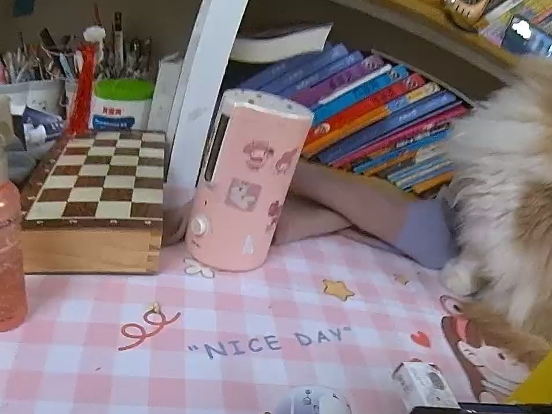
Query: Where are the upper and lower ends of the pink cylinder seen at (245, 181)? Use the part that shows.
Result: (274, 95) and (220, 269)
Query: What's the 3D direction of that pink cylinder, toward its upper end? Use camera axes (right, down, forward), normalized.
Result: (0.29, -0.87, -0.40)
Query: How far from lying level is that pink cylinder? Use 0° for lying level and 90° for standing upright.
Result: 90°
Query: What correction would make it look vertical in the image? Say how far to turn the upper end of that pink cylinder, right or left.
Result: turn it 17° left
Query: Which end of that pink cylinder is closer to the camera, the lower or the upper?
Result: the upper end
